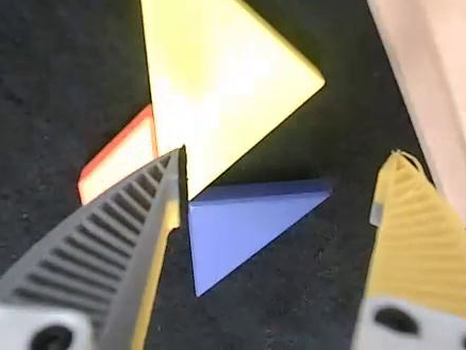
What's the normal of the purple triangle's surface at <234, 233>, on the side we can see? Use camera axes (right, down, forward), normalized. (0.10, 0.67, -0.74)
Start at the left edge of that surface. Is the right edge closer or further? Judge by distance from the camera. Further
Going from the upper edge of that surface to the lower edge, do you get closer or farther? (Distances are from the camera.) Farther
